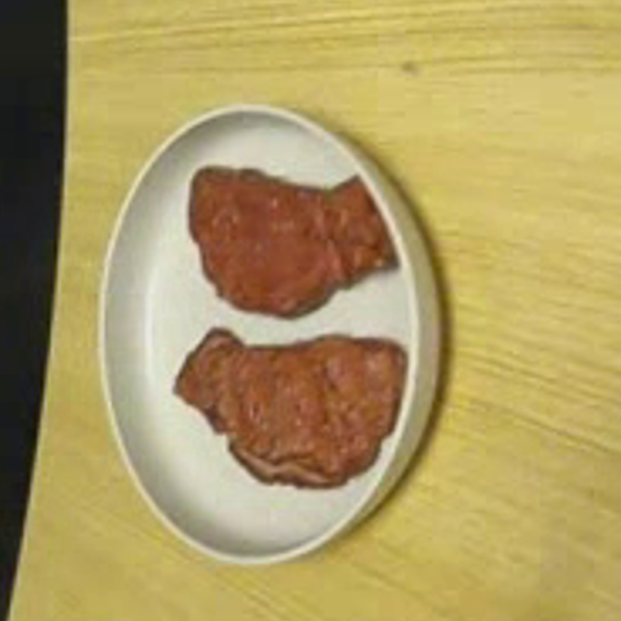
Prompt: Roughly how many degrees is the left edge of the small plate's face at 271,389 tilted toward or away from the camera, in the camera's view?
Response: 47° away from the camera

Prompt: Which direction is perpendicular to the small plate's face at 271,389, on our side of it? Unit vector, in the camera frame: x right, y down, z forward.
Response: (-0.71, -0.01, -0.70)

